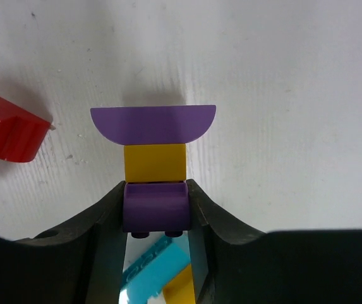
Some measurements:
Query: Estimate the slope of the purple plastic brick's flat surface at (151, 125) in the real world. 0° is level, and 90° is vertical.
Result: 13°.
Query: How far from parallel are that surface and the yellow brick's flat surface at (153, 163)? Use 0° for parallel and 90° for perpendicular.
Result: 1°.
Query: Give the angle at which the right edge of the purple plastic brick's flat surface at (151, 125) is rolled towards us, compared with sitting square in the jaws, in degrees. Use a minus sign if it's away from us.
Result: -3
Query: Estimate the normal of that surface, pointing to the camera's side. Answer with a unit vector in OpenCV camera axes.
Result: x=0.11, y=0.09, z=-0.99
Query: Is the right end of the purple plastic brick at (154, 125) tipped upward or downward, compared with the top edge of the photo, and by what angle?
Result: 1° up.
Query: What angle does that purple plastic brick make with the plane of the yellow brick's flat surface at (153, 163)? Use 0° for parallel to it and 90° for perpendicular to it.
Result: 0°.
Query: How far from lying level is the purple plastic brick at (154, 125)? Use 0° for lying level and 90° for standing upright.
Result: 4°.
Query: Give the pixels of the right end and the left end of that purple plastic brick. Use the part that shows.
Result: (215, 124) and (91, 126)
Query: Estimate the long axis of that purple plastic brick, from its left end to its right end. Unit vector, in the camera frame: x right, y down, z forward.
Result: x=0.99, y=-0.02, z=0.11
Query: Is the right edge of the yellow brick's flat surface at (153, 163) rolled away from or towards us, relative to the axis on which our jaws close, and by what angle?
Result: 3° away.
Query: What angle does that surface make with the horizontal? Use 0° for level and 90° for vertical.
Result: 12°.
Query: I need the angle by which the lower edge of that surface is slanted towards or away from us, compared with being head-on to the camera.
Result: 8° away.
